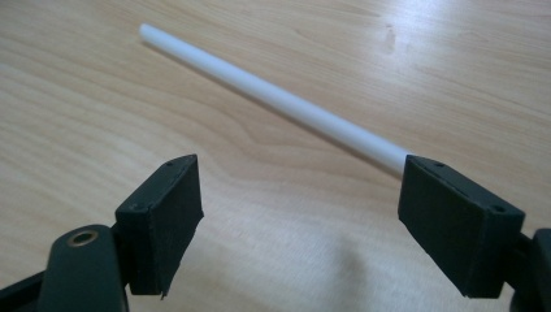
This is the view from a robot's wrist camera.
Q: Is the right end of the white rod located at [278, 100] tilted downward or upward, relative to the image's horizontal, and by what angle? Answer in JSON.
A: {"direction": "down", "degrees": 27}
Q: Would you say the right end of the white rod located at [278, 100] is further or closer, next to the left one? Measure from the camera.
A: Closer.
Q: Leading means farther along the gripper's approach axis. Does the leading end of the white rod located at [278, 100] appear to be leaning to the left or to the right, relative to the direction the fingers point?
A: Left.
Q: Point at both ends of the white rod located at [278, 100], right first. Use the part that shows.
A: [407, 166] and [139, 29]
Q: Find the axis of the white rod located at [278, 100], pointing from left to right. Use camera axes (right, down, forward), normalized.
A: [0.84, 0.48, -0.26]
